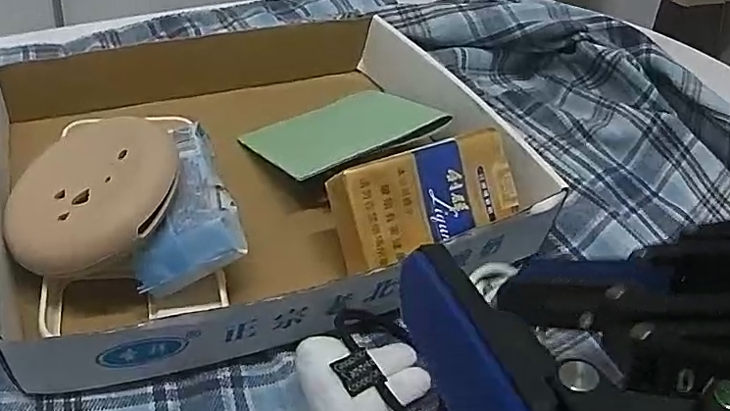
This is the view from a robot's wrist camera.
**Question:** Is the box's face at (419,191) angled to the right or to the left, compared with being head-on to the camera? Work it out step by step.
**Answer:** Normal (right, down, forward): x=0.48, y=-0.12, z=-0.87
Result: Right.

